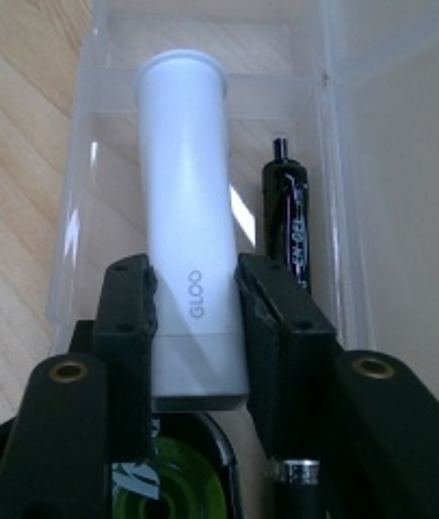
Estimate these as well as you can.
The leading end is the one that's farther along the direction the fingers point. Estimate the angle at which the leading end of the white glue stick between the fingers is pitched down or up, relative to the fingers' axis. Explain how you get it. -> Ends: upper <178, 49>; lower <204, 410>
Axis, lower to upper (right, down, forward): [-0.08, -0.97, 0.23]
Fingers: [-0.13, -0.31, 0.94]
Result: Up by 58 deg.
